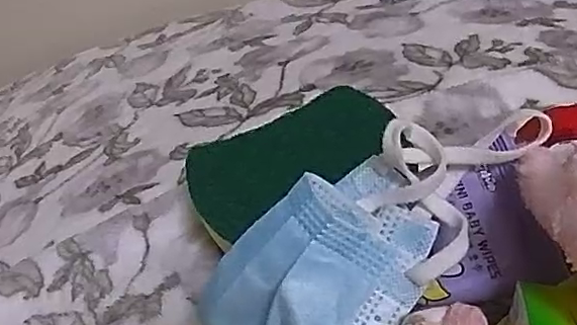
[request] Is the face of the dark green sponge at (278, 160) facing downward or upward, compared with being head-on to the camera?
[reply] up
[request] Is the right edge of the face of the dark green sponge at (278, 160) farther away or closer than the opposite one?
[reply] closer
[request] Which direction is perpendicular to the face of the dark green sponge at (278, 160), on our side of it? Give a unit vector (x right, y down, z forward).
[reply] x=-0.22, y=-0.67, z=-0.71
